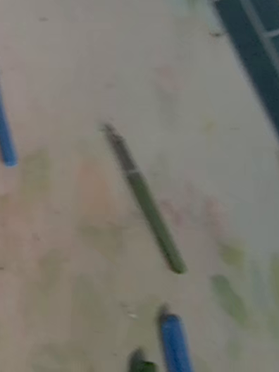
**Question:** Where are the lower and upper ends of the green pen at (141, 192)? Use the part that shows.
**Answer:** (181, 273) and (107, 122)

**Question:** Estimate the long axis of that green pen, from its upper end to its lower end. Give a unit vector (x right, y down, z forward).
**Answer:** (0.39, 0.89, 0.23)

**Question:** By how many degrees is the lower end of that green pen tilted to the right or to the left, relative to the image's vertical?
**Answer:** 26 degrees right.

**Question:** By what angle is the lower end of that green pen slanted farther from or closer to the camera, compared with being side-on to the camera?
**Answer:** 14 degrees farther.

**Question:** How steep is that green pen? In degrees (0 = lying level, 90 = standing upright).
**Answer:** 2 degrees.

